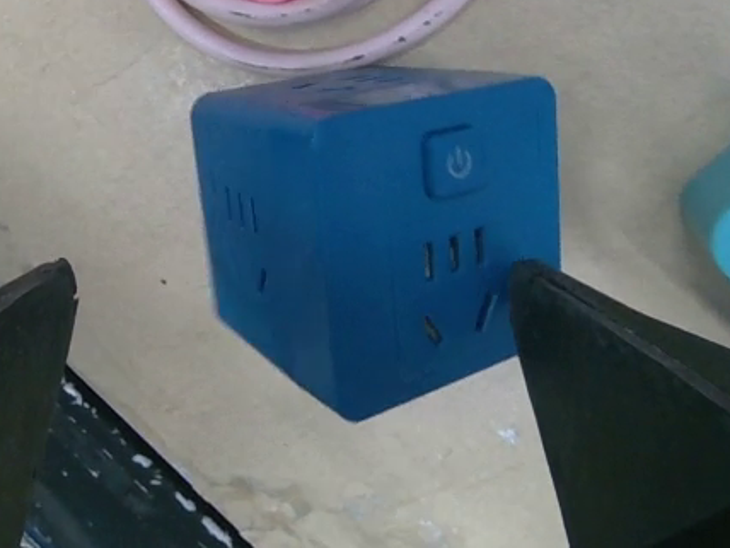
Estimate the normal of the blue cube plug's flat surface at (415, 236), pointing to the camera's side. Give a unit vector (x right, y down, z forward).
[0.45, 0.26, -0.85]

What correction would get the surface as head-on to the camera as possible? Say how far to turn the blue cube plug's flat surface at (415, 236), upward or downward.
turn it 14 degrees upward

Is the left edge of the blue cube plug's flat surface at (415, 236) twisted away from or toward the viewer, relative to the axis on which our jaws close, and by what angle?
22 degrees toward the viewer

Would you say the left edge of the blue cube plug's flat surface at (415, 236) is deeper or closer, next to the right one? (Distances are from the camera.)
closer

